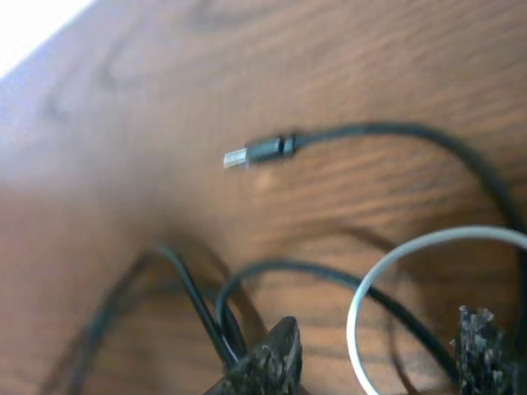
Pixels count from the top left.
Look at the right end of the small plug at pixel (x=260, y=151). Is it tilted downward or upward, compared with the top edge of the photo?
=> up
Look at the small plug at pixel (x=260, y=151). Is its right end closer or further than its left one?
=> closer
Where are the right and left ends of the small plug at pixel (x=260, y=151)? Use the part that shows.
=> (x=296, y=142) and (x=222, y=161)
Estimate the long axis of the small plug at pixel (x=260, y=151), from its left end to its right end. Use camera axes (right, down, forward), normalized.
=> [0.68, -0.12, -0.73]
